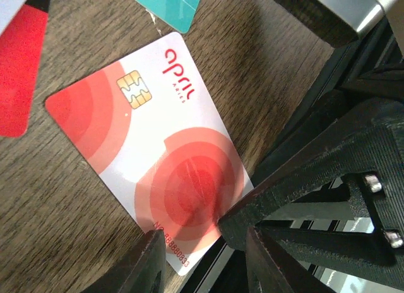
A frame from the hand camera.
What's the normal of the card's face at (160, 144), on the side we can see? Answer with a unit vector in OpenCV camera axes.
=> (0.58, 0.07, -0.81)
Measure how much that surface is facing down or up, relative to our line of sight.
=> down by 4 deg
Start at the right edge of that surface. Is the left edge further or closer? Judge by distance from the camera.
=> closer
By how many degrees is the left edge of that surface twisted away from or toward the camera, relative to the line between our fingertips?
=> toward the camera by 36 deg
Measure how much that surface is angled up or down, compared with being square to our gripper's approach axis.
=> up by 18 deg
